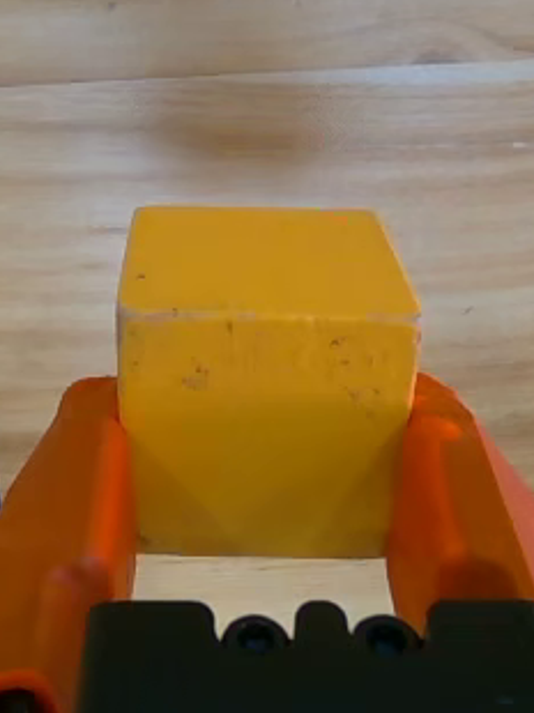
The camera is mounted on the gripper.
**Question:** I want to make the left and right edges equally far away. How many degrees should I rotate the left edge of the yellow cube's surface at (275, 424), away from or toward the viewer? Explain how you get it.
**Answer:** Normal (right, down, forward): [0.04, 0.47, -0.88]
Result: turn it 3° away from the viewer

